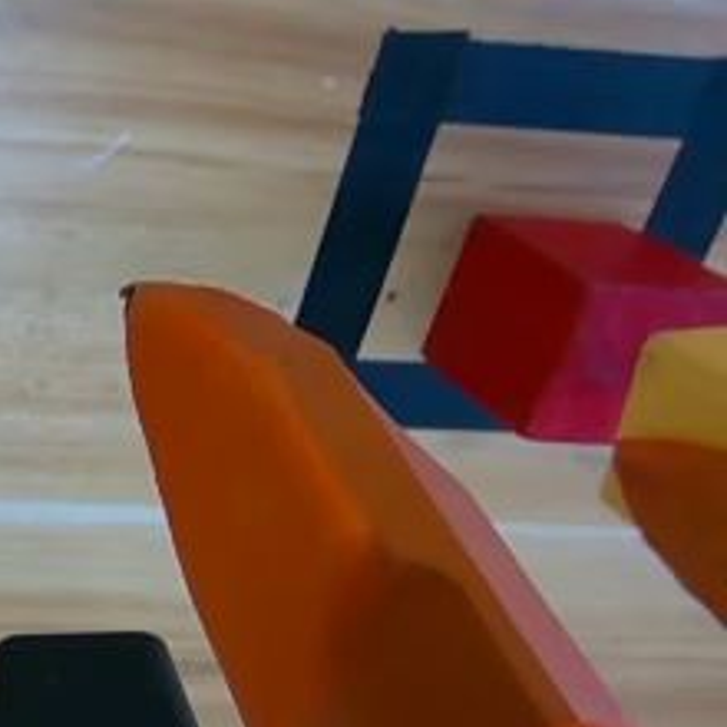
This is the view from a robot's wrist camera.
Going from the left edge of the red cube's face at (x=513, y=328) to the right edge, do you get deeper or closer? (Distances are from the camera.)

Closer.

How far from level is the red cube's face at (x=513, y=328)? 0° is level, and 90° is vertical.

89°.

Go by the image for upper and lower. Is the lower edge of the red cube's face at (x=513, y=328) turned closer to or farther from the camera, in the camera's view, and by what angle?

4° closer.

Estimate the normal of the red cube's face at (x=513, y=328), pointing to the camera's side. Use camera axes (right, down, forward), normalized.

(-0.82, -0.03, -0.57)

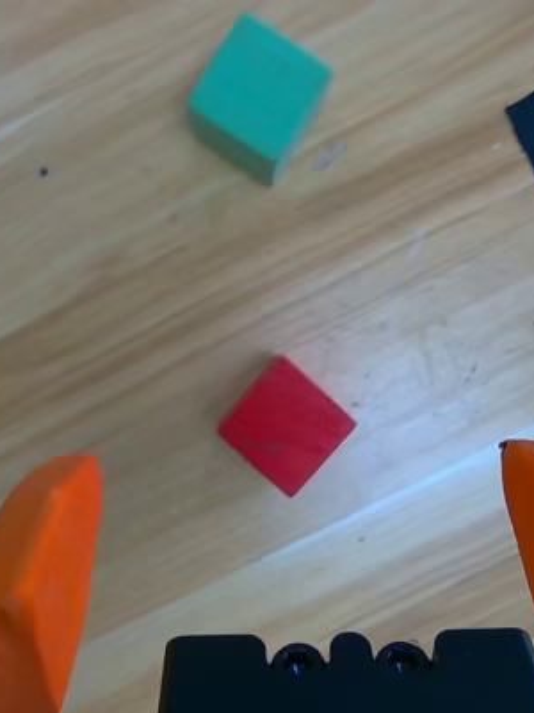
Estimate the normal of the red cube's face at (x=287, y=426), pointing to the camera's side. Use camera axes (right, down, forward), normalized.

(0.03, 0.01, -1.00)

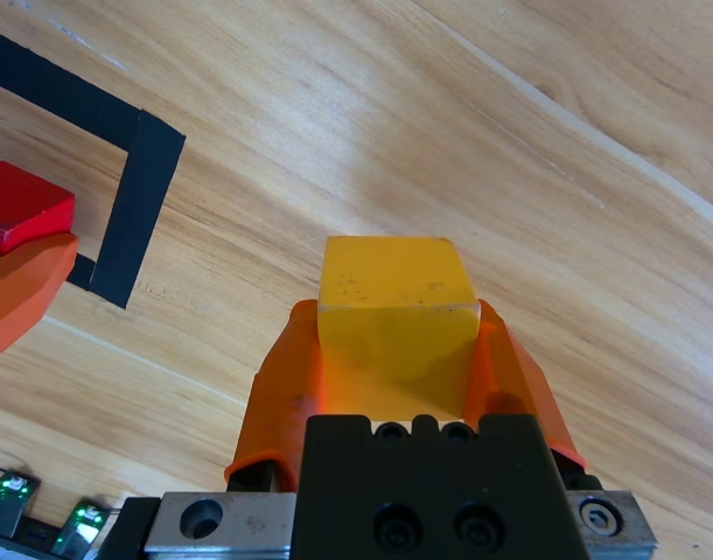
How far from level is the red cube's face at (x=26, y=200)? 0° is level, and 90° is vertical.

86°.

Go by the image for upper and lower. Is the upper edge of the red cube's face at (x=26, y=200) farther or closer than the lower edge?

Farther.

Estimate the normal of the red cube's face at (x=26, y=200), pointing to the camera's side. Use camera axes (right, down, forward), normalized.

(0.40, -0.74, -0.54)

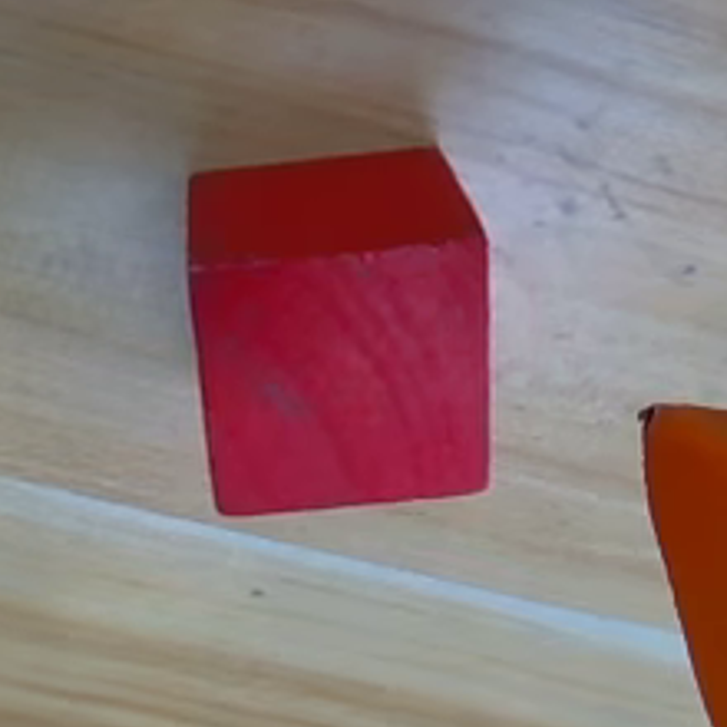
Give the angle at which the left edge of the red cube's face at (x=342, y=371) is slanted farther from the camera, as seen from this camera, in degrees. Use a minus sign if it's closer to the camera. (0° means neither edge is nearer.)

-5

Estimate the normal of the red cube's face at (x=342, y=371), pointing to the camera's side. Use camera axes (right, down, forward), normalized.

(0.09, 0.45, -0.89)

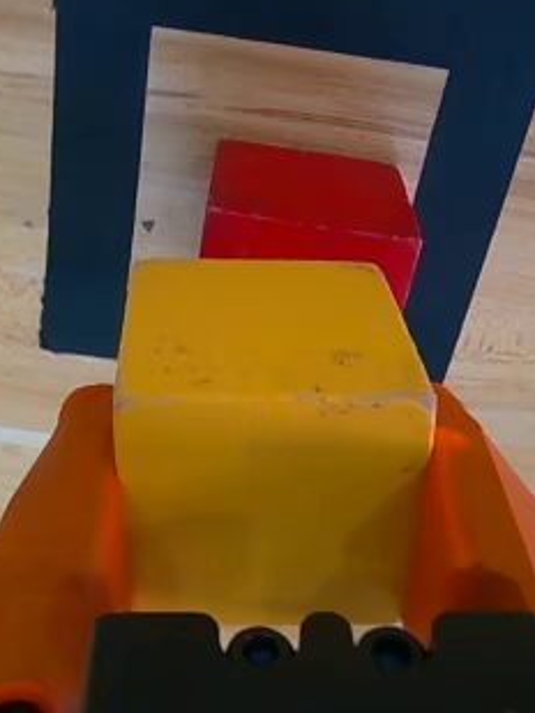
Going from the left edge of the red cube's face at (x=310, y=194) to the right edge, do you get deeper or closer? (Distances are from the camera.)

Deeper.

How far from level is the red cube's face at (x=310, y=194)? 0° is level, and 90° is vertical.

90°.

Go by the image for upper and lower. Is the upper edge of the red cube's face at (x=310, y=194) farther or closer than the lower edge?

Farther.

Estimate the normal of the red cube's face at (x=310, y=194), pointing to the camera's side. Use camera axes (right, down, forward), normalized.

(0.15, -0.84, -0.53)

